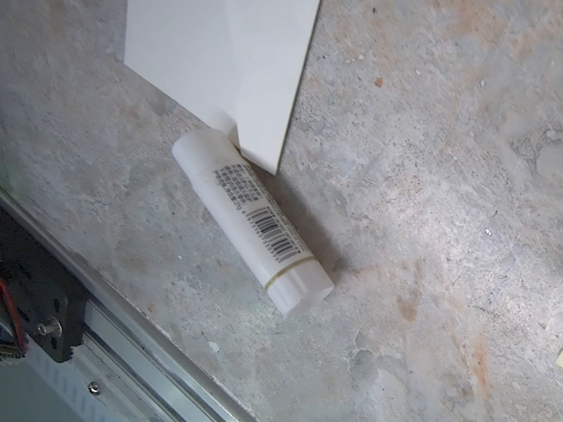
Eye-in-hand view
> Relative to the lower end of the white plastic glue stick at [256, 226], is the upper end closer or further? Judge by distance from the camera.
further
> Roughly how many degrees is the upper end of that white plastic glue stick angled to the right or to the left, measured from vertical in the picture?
32 deg to the left
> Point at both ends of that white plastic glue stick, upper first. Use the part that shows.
[194, 130] and [308, 308]
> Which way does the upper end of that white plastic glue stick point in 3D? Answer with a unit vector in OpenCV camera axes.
(-0.46, -0.80, 0.40)
